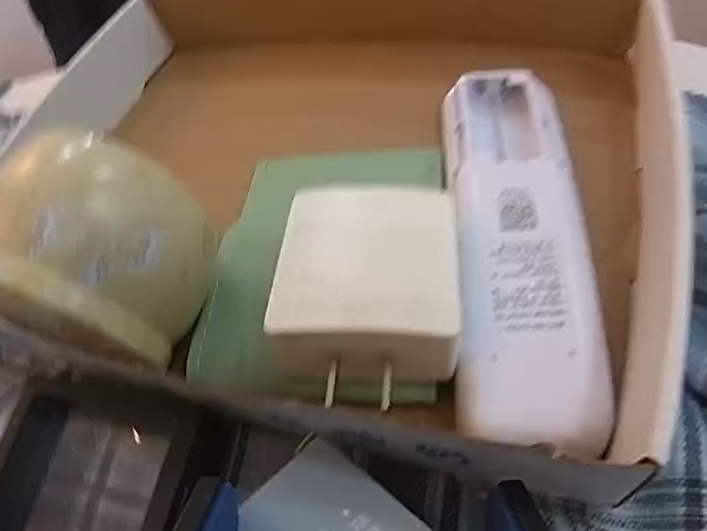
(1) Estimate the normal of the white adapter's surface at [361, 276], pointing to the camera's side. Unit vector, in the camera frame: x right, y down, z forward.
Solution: x=-0.07, y=-0.64, z=-0.76
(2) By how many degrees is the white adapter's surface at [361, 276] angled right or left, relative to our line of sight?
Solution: left by 4 deg
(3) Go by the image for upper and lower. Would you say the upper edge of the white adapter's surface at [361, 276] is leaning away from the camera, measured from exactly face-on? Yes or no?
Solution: yes
